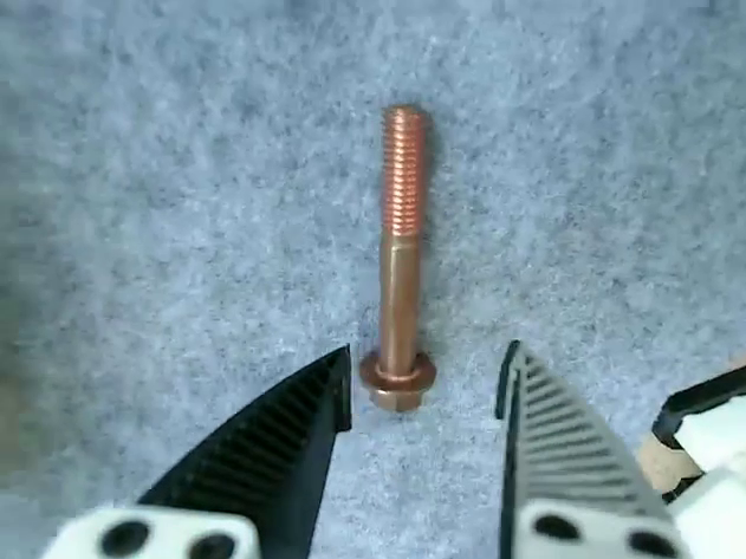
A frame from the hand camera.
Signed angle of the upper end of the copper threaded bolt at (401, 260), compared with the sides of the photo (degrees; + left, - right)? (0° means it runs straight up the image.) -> -2
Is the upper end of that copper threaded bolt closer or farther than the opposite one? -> closer
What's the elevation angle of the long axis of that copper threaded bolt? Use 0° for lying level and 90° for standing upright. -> 2°
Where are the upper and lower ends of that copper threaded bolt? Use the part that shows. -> (407, 105) and (395, 410)
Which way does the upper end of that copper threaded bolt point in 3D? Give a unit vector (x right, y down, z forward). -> x=0.01, y=-0.88, z=-0.47
